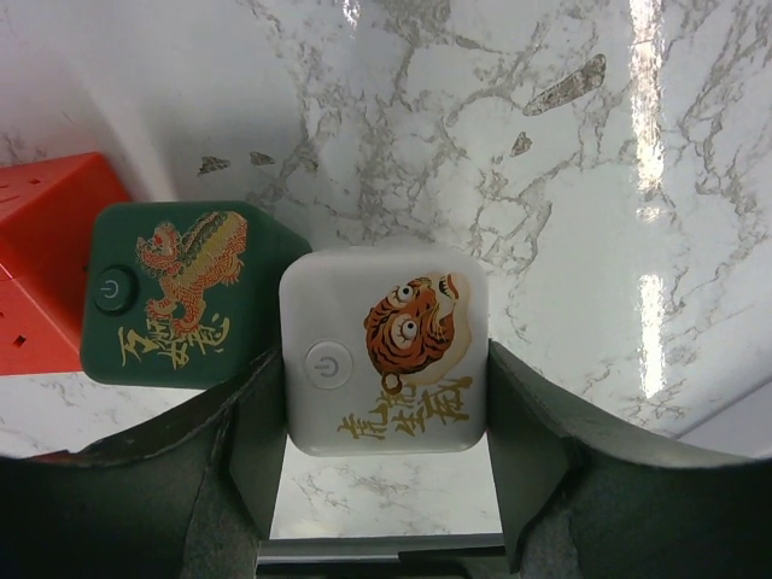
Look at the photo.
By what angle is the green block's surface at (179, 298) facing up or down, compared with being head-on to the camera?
6° up
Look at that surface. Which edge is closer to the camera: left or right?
Right
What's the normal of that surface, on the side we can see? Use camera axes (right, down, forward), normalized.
x=-0.14, y=-0.11, z=-0.98
